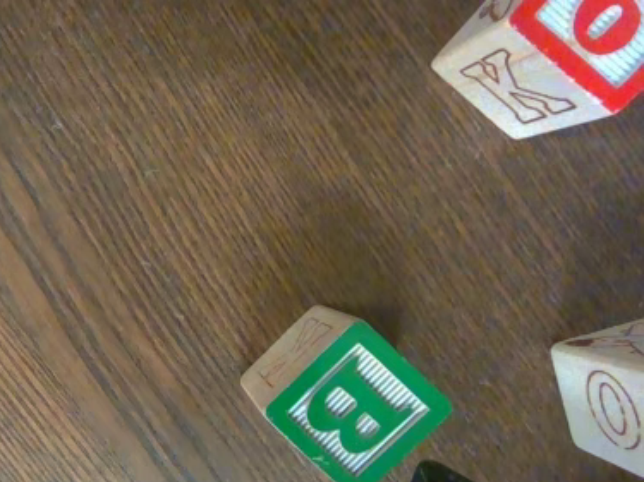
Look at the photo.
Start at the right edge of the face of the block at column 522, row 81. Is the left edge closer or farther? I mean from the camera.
Farther
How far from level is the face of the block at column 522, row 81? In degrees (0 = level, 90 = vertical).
90°
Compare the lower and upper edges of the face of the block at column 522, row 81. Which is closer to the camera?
Upper
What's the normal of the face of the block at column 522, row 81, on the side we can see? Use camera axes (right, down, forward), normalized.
[-0.63, 0.74, -0.23]
